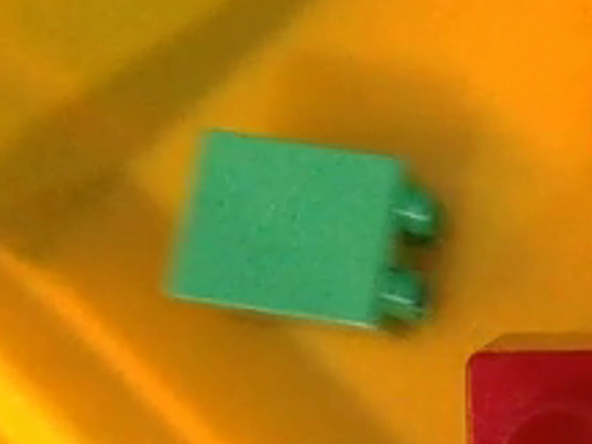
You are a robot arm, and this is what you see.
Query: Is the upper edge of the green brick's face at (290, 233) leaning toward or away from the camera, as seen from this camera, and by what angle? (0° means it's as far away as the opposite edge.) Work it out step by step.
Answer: Normal (right, down, forward): x=-0.28, y=-0.18, z=-0.94
Result: 10° away
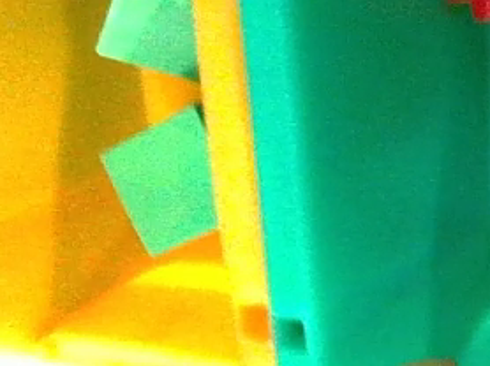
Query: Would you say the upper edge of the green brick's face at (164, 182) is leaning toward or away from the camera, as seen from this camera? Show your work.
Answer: Normal (right, down, forward): x=-0.64, y=0.27, z=-0.72
Result: Toward
